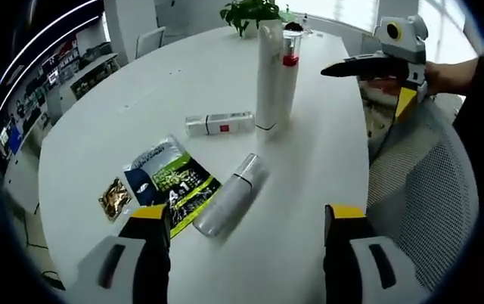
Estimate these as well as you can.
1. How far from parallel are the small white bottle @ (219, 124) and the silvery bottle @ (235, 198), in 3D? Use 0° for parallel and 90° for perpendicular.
52 degrees
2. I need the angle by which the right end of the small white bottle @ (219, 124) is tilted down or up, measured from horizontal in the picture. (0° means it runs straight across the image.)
6 degrees up
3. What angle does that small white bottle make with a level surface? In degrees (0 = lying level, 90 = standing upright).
3 degrees
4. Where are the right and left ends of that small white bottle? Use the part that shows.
(254, 120) and (185, 128)
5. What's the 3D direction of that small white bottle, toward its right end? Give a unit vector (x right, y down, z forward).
x=0.99, y=-0.10, z=-0.02
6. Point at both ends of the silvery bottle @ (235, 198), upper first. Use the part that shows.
(264, 159) and (205, 235)
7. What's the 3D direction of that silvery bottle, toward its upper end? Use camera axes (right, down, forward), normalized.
x=0.56, y=-0.65, z=0.52
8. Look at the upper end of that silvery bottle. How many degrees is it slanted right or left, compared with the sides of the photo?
38 degrees right
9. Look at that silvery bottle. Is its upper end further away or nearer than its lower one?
further away
